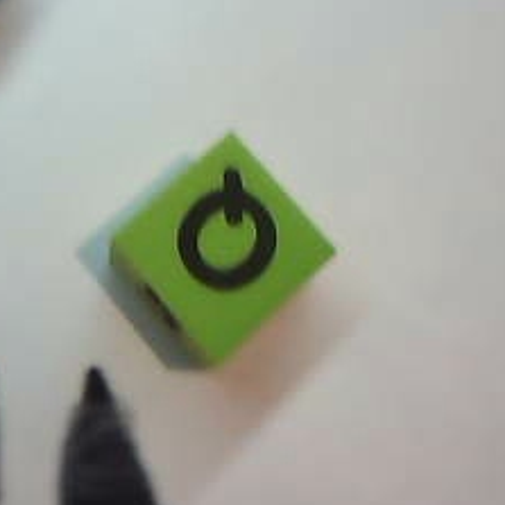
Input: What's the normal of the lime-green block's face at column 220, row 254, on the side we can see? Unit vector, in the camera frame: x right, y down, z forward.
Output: x=0.15, y=-0.11, z=-0.98
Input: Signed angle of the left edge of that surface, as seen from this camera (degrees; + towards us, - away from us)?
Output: 7
